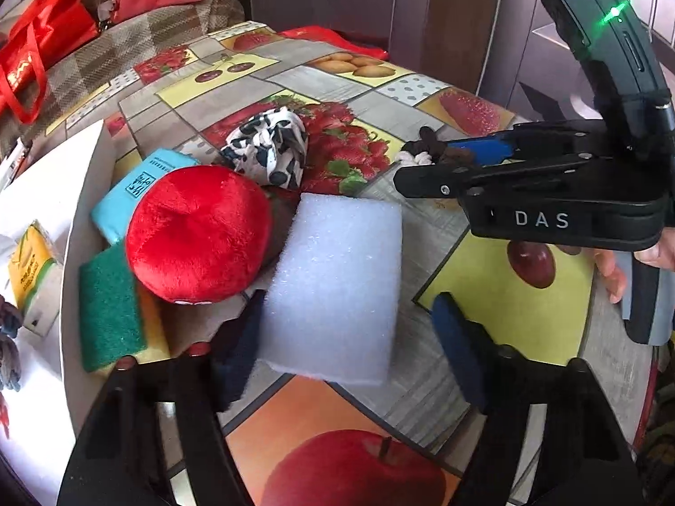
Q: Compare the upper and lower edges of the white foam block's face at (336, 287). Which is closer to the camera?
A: the lower edge
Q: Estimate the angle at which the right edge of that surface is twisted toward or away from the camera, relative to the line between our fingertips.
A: 2 degrees away from the camera
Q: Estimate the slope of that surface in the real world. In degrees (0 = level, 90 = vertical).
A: 2 degrees
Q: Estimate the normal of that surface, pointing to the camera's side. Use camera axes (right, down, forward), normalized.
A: [0.01, -0.55, -0.83]
